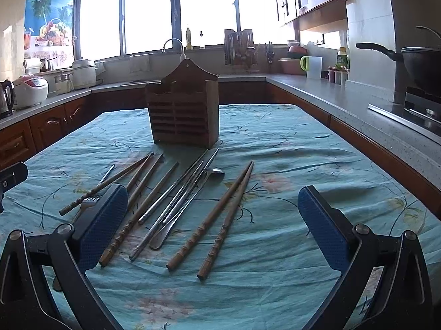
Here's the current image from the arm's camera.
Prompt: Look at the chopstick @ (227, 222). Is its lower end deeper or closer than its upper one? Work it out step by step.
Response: Ends: lower (199, 279); upper (252, 161)
Axis, upper to lower (right, down, forward): [-0.31, 0.45, -0.84]
Result: Closer

